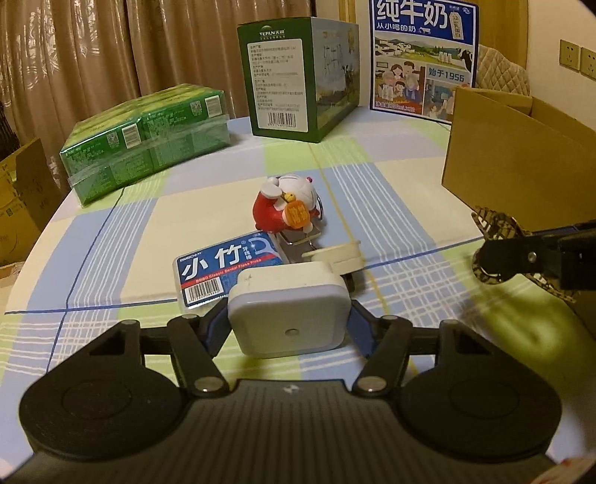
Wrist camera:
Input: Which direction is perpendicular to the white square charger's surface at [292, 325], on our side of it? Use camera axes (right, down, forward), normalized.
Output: [0.12, 0.61, -0.78]
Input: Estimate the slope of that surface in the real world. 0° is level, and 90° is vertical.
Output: 85 degrees
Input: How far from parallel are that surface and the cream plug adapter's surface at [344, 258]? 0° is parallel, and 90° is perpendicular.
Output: 61 degrees
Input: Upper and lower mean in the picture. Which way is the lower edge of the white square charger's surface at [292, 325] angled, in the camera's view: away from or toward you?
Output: Away
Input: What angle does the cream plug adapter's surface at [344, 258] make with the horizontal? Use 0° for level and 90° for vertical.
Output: 29 degrees
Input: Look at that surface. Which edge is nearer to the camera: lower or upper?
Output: Lower
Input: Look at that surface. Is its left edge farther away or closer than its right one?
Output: Closer
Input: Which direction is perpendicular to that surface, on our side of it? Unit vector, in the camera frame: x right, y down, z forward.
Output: [0.28, -0.39, -0.88]
